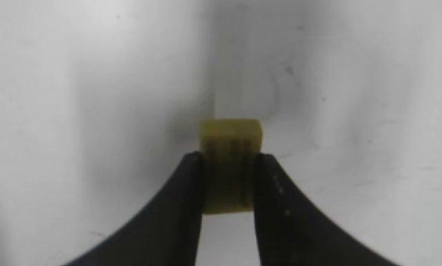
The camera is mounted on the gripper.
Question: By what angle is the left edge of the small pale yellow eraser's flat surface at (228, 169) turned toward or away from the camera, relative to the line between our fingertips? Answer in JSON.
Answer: {"direction": "toward", "degrees": 7}

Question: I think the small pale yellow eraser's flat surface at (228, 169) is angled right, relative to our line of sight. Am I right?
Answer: yes

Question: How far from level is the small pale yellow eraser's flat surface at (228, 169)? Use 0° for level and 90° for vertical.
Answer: 3 degrees

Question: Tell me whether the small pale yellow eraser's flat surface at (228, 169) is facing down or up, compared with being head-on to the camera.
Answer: down

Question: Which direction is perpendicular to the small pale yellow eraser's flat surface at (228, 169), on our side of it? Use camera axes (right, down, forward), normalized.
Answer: (0.11, 0.44, -0.89)

